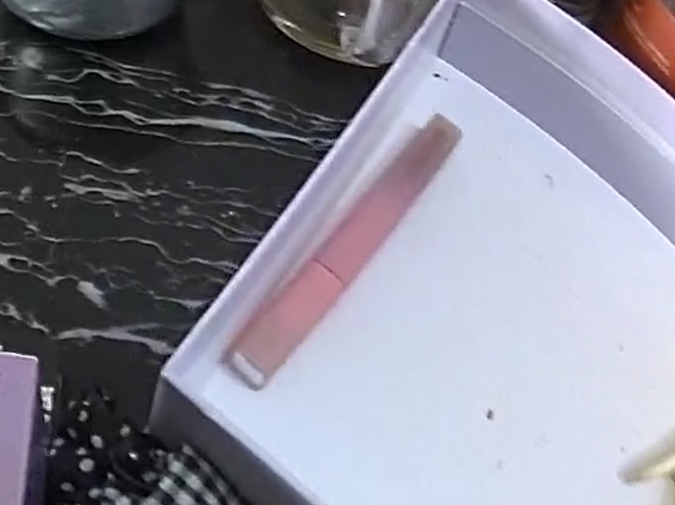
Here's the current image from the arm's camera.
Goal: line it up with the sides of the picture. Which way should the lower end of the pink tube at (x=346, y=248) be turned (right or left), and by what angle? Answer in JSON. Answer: {"turn": "right", "degrees": 39}
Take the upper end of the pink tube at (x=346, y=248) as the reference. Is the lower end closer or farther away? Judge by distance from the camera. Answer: Closer
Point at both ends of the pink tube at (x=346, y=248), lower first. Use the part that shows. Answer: (x=239, y=373) and (x=447, y=120)
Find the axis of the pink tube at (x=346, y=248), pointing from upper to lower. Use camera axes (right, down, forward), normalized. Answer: x=-0.51, y=0.58, z=-0.63
